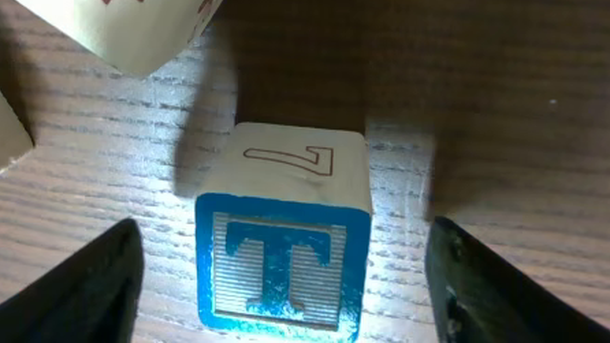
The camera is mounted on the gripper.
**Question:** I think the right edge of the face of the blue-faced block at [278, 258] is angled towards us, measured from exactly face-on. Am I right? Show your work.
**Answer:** Normal (right, down, forward): (-0.08, 0.39, -0.92)
Result: yes

